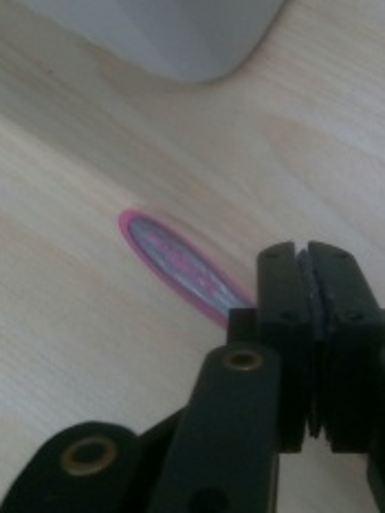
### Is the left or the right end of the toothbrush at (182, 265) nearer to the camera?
the right end

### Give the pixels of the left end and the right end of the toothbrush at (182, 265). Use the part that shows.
(122, 214) and (240, 316)

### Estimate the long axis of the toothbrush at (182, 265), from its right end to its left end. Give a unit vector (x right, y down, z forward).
(-0.75, -0.65, 0.14)

